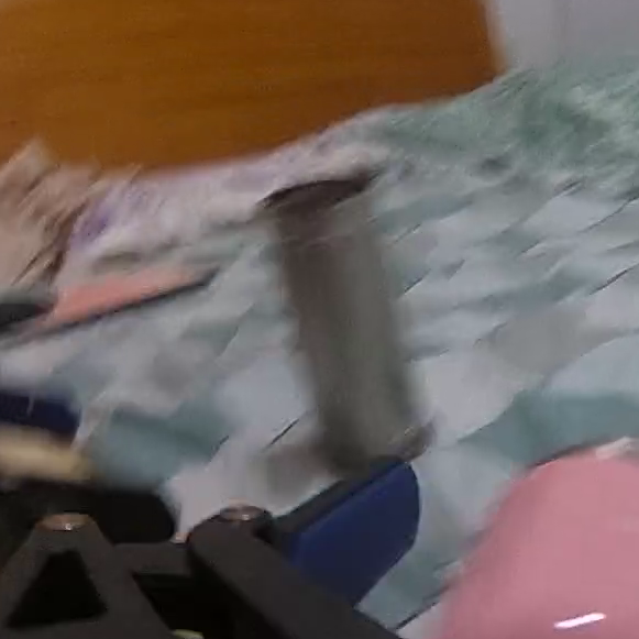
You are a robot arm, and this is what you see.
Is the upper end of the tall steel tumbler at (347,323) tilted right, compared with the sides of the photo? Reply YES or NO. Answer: NO
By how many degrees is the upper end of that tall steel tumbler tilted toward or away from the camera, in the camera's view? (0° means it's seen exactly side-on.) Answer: Toward the camera by 21°
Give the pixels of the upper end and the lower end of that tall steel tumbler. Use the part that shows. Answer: (322,179) and (378,466)
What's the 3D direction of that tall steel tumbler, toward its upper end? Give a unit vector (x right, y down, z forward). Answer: x=-0.19, y=-0.92, z=-0.34
